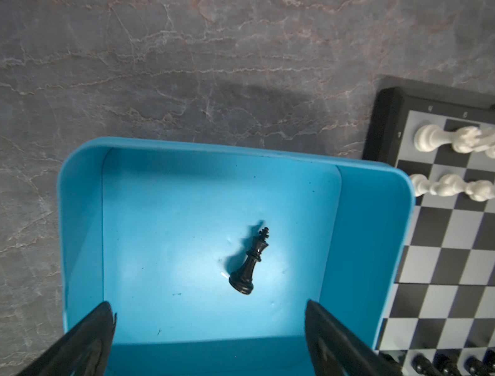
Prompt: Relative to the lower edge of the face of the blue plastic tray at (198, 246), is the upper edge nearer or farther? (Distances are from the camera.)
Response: nearer

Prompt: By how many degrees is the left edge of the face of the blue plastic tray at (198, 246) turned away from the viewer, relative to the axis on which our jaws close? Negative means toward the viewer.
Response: -7

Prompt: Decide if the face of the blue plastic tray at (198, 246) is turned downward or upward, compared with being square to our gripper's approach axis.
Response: up

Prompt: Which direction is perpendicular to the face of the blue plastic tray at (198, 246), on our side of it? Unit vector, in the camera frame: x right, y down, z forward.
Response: x=0.29, y=0.18, z=-0.94

